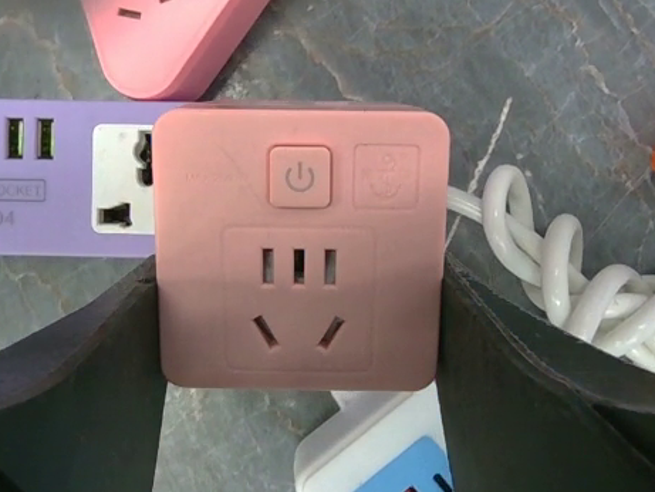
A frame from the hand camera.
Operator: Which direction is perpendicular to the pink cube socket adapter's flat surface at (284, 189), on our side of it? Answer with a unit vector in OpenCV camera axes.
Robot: (0.03, 0.10, -0.99)
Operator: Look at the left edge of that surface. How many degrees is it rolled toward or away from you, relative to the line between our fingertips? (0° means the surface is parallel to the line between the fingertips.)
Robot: 0 degrees.
